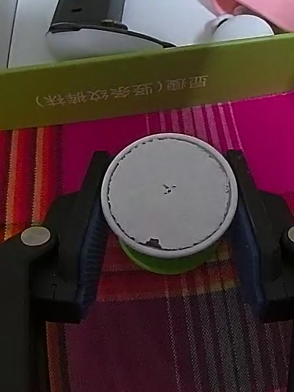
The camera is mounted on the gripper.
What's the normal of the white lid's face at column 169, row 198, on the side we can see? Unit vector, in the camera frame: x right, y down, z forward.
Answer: (-0.04, -0.34, -0.94)
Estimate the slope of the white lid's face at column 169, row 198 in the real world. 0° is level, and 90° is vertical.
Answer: 1 degree.
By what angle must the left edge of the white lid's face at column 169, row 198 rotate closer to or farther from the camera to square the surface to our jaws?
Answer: Turn it 1 degree closer to the camera.
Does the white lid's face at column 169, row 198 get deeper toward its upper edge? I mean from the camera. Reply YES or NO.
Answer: YES
